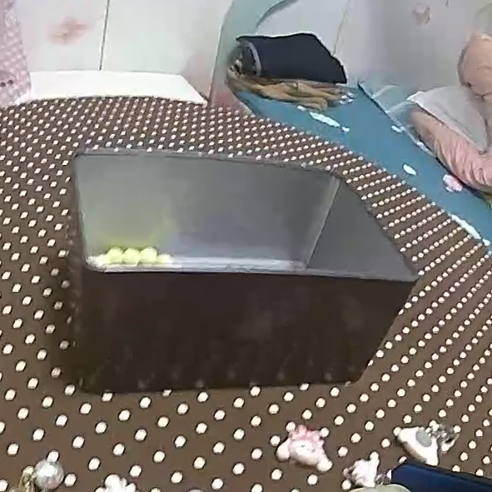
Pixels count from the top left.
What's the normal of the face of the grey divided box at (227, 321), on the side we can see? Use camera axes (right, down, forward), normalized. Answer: (0.28, 0.59, -0.76)
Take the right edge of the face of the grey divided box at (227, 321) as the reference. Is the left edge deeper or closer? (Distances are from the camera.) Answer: closer
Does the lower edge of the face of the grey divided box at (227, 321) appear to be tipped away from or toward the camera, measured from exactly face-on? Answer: away
